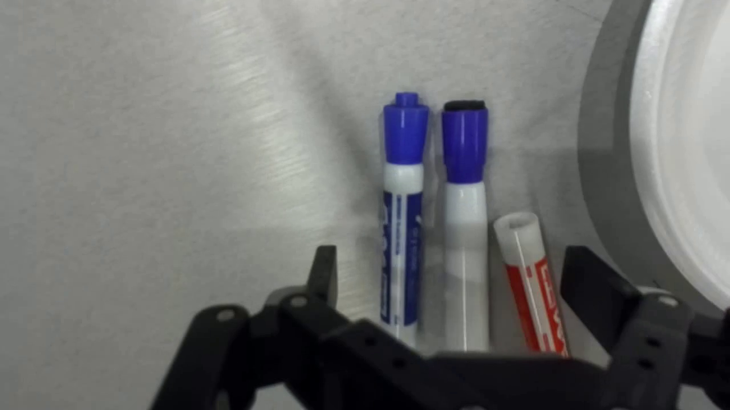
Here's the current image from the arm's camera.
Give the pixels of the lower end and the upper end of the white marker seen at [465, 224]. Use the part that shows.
[466, 351] and [465, 100]

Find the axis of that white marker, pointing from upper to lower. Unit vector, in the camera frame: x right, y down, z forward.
x=0.09, y=0.93, z=0.36

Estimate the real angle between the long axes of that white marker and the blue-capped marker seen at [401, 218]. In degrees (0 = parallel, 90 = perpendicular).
7 degrees.

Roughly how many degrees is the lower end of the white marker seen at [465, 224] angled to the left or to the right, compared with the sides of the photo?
0 degrees.

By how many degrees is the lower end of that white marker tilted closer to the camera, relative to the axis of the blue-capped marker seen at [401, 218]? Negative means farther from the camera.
-5

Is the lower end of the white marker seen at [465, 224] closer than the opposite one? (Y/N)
N

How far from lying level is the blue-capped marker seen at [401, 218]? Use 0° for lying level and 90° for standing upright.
1 degree.

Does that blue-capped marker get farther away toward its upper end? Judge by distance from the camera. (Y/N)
N

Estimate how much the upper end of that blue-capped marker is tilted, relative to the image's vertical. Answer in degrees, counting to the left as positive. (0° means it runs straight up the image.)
-2

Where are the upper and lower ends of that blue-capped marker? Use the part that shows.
[405, 93] and [398, 345]

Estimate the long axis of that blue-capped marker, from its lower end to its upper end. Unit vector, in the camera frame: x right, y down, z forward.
x=0.00, y=-0.95, z=-0.30

